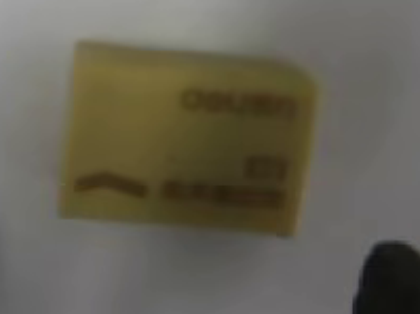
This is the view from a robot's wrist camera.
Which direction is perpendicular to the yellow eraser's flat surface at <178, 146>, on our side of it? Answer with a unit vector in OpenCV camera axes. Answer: x=0.08, y=0.33, z=-0.94
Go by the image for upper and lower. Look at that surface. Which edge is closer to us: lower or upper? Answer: The upper edge
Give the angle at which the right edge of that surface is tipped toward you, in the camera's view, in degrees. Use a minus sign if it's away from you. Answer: -3
